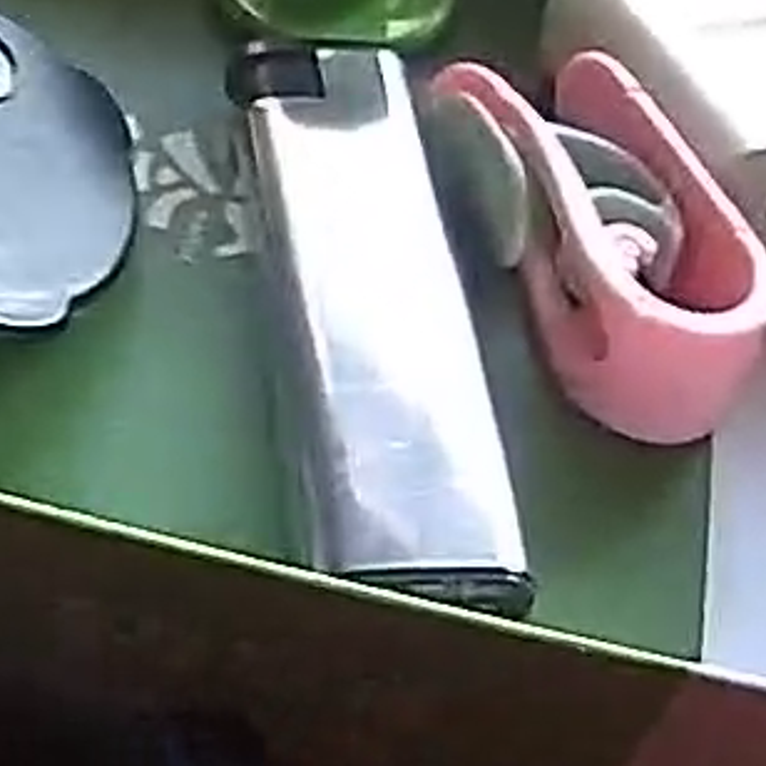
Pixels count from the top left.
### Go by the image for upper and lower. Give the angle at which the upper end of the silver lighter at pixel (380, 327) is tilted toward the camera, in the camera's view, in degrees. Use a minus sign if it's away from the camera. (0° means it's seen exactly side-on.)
-42

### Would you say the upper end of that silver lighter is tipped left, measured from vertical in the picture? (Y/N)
Y

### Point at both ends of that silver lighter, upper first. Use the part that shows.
(314, 27) and (431, 630)

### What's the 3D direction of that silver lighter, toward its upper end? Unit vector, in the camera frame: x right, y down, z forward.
x=-0.14, y=-0.78, z=0.61

